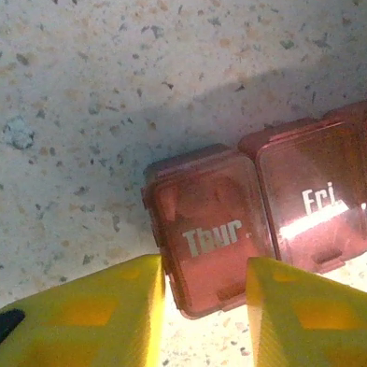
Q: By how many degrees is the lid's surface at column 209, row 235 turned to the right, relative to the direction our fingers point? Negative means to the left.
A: 13
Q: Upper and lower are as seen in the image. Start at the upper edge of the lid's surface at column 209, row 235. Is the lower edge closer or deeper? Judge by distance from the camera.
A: deeper
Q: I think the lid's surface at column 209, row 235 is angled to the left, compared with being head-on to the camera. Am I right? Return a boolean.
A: false
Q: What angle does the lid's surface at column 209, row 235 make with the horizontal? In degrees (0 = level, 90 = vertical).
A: 1 degree
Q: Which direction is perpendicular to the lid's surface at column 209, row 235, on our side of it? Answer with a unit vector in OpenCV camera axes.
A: [0.15, 0.24, -0.96]
